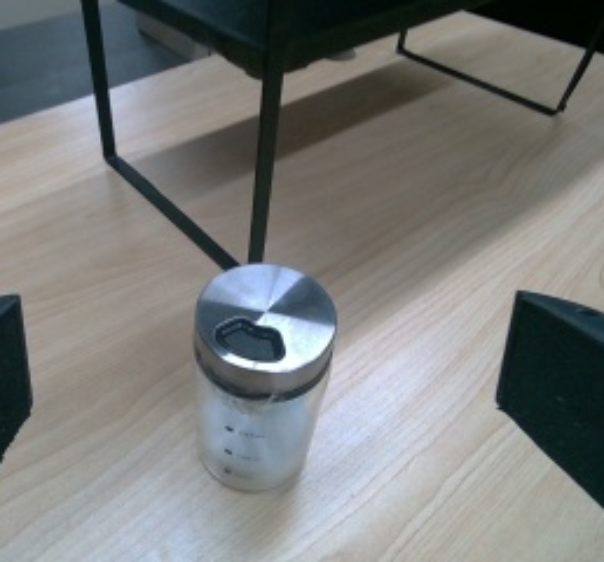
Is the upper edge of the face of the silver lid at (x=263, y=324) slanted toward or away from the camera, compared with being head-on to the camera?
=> away from the camera
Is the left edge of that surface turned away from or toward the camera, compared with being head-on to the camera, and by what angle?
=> toward the camera by 5 degrees
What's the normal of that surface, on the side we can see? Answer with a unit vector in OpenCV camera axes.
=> [0.13, -0.66, -0.74]
